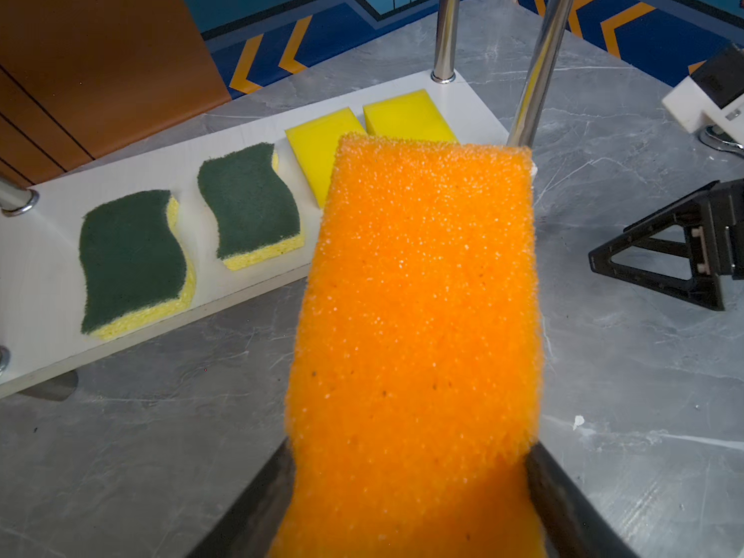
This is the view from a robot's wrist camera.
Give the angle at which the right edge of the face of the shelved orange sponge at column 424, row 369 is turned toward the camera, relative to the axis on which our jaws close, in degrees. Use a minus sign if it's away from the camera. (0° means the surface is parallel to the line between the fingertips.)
0

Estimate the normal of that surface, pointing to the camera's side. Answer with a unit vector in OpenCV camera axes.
(-0.10, -0.35, -0.93)

